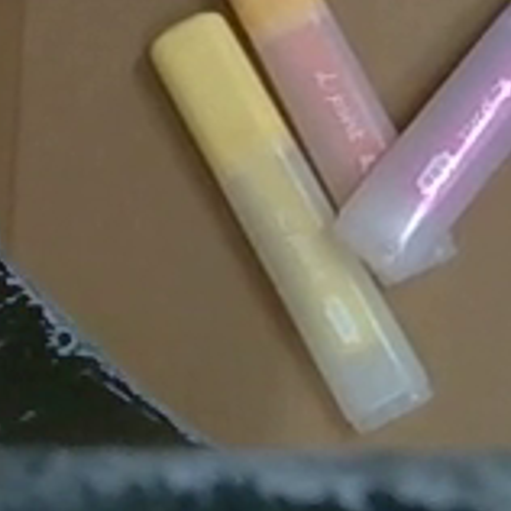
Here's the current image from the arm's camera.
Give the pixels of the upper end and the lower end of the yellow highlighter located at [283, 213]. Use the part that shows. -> [180, 23] and [393, 418]
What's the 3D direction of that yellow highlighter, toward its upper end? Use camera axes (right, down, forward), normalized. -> [-0.45, -0.88, 0.11]
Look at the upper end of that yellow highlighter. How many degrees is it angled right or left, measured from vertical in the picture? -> Left by 28 degrees
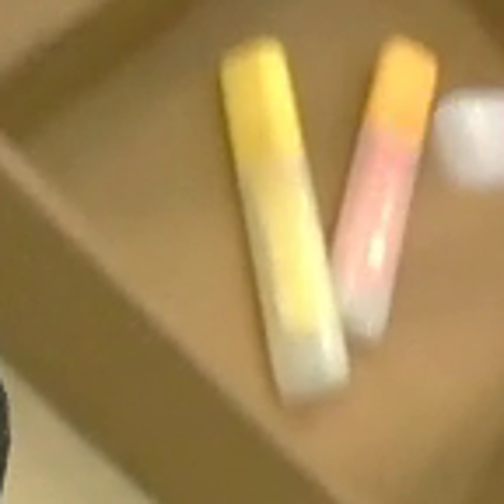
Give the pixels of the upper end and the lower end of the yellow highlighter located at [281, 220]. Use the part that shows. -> [248, 41] and [315, 400]
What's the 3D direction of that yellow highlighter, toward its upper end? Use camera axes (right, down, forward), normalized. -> [-0.16, -0.91, 0.38]
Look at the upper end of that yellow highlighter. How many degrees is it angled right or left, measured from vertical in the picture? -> Left by 11 degrees
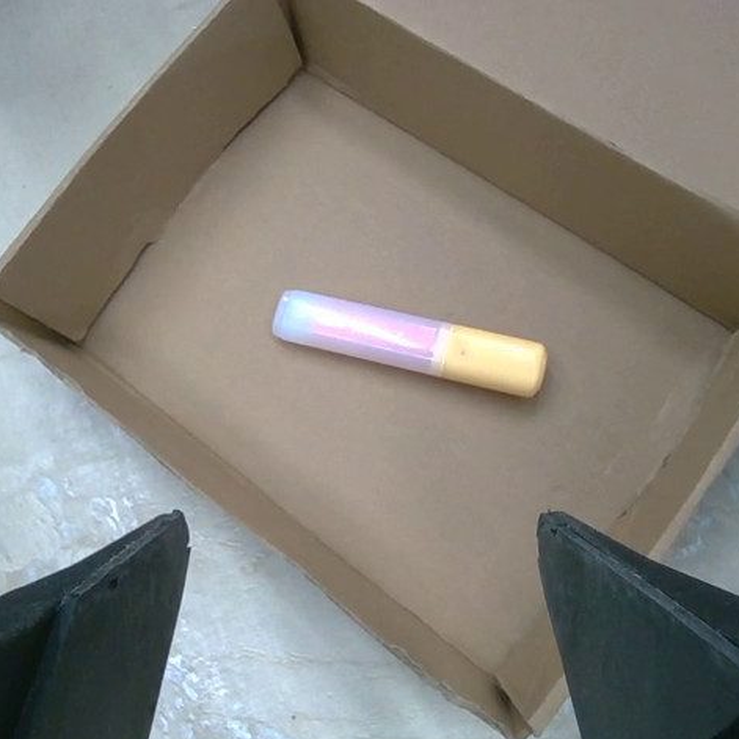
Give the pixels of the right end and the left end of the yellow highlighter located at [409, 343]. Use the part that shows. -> [544, 374] and [275, 312]
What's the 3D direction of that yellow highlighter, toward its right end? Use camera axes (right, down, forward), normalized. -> [0.95, 0.23, -0.21]
